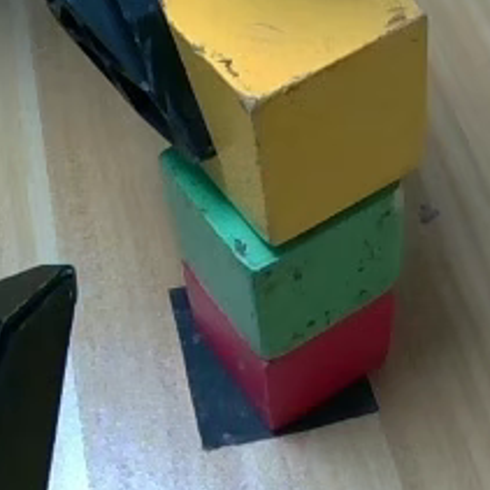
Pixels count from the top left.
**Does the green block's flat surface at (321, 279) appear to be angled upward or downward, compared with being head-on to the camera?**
downward

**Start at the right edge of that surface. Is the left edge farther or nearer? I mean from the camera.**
nearer

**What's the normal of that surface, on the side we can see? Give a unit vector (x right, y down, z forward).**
x=0.52, y=0.63, z=-0.57

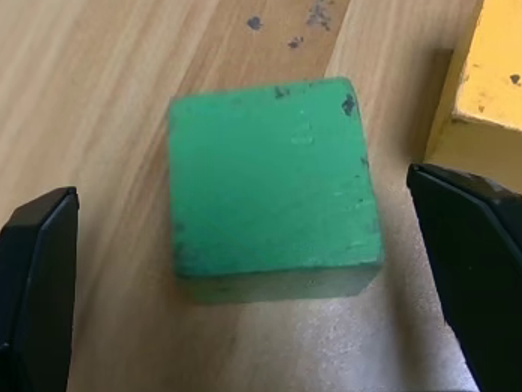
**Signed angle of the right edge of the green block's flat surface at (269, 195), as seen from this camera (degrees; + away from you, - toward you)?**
-2

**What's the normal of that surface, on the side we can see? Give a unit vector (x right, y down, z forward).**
x=-0.04, y=-0.24, z=-0.97

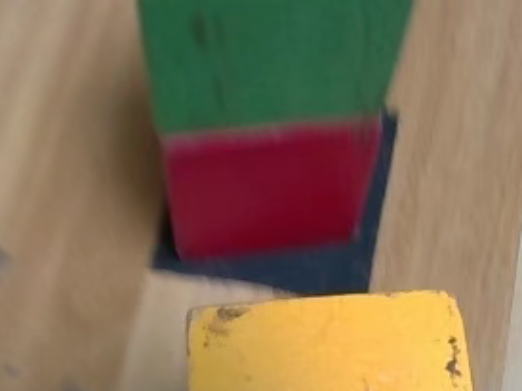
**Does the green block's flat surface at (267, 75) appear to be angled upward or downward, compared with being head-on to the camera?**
downward

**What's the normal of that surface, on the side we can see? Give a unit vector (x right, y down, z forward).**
x=0.08, y=0.78, z=-0.63

